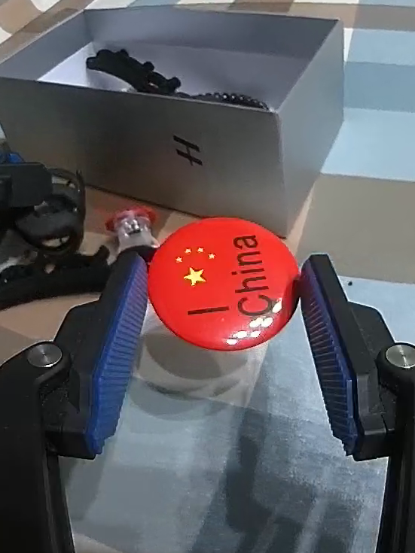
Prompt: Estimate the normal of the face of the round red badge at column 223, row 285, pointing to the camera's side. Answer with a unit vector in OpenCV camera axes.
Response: (0.00, -0.46, -0.89)

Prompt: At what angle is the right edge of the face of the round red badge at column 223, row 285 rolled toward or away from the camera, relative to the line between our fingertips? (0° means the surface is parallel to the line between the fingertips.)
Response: 1° away

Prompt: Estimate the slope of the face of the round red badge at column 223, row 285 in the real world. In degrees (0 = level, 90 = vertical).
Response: 14°

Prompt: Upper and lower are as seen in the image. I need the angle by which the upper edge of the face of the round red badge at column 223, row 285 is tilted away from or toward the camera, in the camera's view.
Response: 26° away

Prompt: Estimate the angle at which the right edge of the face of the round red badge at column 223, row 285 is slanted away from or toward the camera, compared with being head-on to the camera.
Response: 2° away

